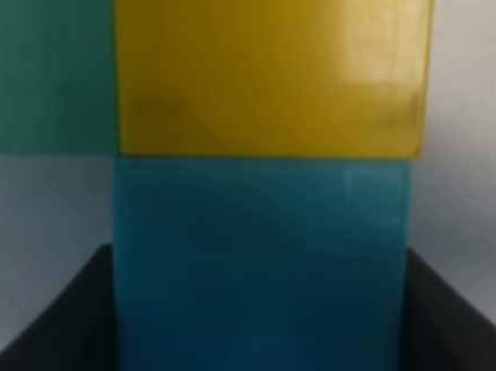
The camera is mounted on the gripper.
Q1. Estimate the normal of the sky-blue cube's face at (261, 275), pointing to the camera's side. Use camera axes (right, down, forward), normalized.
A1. (0.02, 0.35, -0.94)

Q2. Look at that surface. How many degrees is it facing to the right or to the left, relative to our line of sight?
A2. right by 3°

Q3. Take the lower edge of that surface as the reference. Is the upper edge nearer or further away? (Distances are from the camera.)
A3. nearer

